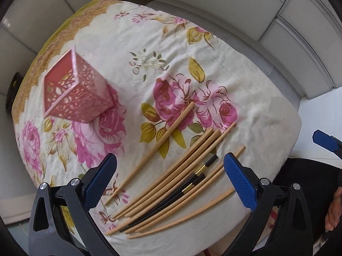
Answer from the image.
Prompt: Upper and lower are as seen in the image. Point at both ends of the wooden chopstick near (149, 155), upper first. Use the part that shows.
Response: (194, 102) and (104, 205)

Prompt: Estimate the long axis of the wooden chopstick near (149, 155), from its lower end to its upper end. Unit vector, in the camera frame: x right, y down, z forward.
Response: (0.65, -0.76, 0.02)

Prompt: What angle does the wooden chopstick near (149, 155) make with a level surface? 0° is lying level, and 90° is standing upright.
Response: 0°

